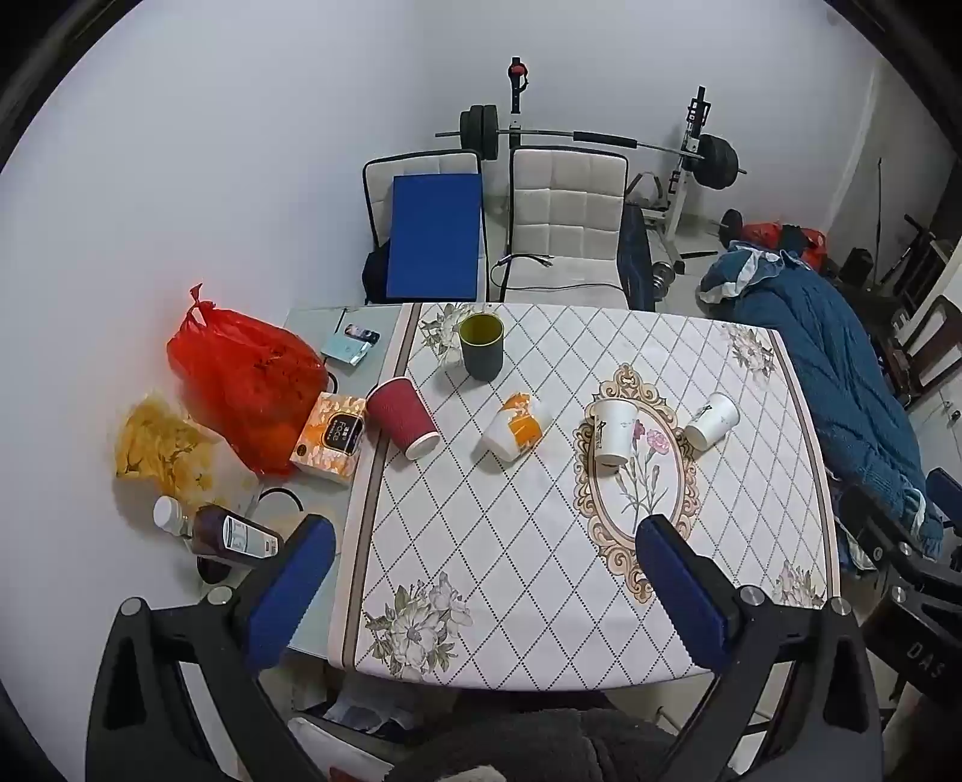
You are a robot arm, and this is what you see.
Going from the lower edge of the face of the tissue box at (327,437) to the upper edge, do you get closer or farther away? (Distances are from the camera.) Farther away.
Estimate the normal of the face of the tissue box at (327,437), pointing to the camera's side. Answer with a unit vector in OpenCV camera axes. x=-0.03, y=-0.53, z=-0.85
